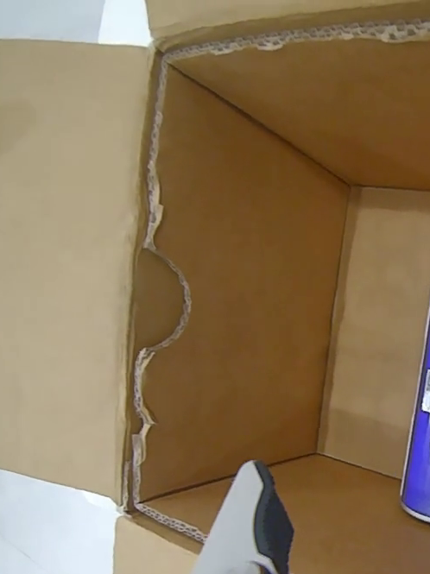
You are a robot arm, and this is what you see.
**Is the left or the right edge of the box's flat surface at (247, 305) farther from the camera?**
right

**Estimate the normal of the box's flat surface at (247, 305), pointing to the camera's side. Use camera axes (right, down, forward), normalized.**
x=0.63, y=0.08, z=-0.77

